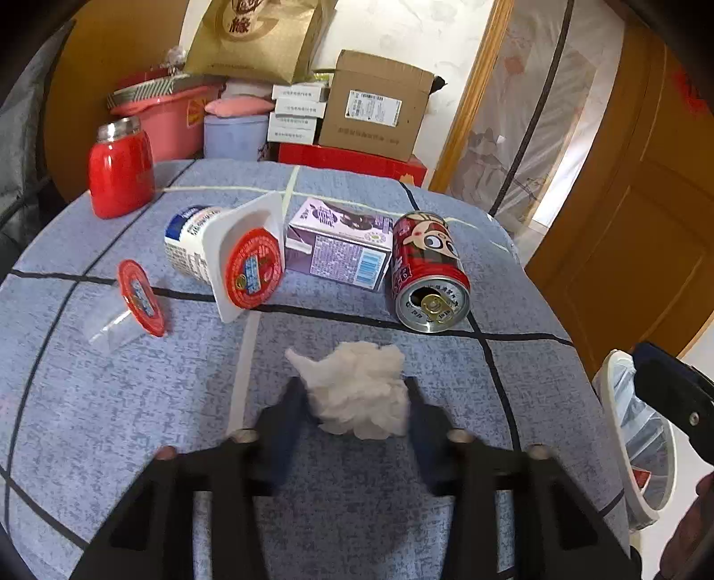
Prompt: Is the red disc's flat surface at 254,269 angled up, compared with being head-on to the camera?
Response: No.

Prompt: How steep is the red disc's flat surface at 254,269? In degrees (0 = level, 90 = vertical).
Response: 76°.

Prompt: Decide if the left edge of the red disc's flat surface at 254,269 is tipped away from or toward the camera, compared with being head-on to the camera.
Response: Toward the camera.

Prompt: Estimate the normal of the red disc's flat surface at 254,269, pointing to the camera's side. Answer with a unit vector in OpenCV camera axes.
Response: (0.91, 0.24, -0.33)

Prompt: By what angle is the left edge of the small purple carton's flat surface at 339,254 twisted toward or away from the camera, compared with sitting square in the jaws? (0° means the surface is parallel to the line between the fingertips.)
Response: Away from the camera by 8°.

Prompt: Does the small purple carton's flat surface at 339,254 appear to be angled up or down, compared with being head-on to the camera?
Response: Down.

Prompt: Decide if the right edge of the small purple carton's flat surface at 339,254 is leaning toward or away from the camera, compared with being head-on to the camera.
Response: Toward the camera.

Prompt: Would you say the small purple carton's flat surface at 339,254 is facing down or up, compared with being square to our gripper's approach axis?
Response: Down.

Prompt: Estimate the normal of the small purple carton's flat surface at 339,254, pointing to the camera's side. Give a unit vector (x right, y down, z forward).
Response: (-0.13, 0.60, -0.79)

